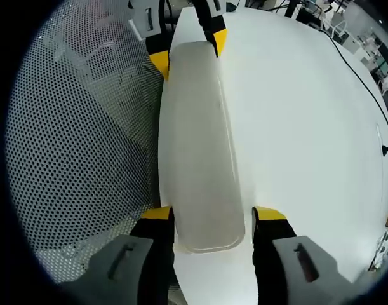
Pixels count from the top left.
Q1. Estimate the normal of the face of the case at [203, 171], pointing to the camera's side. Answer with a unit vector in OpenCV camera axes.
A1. (-0.13, -0.18, -0.98)

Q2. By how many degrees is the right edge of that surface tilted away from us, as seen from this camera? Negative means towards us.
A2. -3

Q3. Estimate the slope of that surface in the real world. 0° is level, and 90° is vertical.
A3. 1 deg

